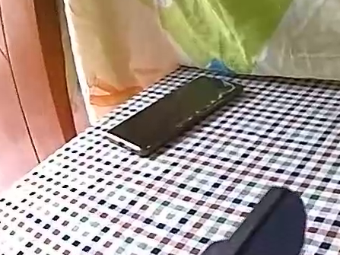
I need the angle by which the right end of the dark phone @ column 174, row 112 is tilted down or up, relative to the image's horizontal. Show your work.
Ends: right column 235, row 76; left column 116, row 150
Result: Up by 32 deg
